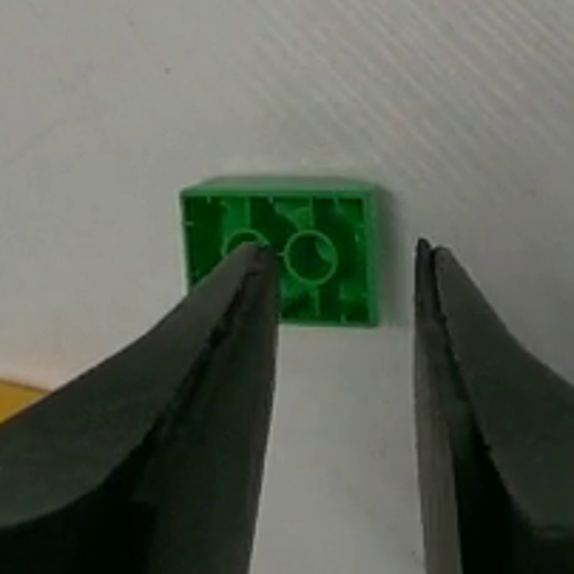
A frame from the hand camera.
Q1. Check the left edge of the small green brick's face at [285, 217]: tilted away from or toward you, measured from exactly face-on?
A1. away

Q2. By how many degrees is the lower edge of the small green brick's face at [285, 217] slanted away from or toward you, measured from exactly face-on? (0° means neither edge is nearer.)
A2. away by 14 degrees

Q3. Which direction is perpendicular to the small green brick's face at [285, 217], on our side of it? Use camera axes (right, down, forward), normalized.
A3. [-0.34, 0.29, -0.90]

